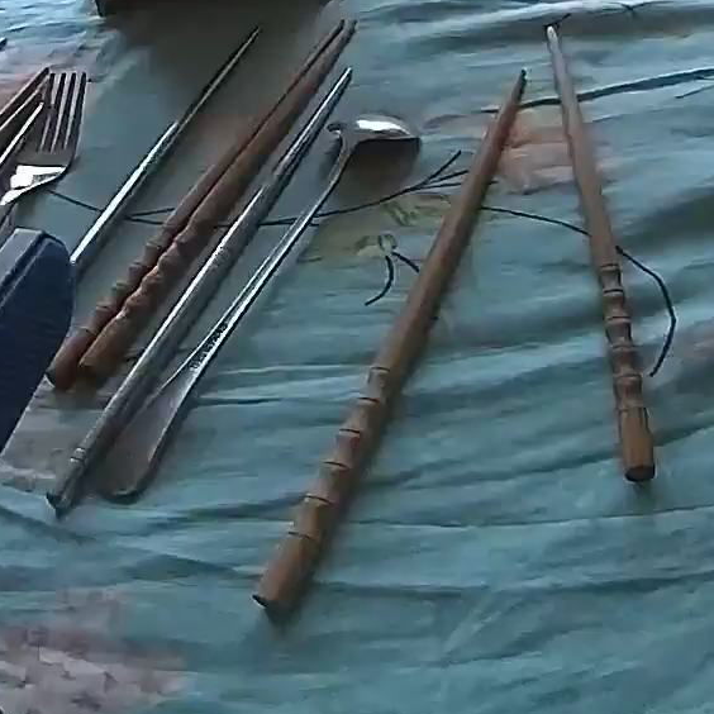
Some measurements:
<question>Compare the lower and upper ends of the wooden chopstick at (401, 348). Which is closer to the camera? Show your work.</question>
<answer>Ends: upper (522, 71); lower (267, 613)
Axis, lower to upper (right, down, forward): x=0.37, y=-0.73, z=0.58
Result: lower</answer>
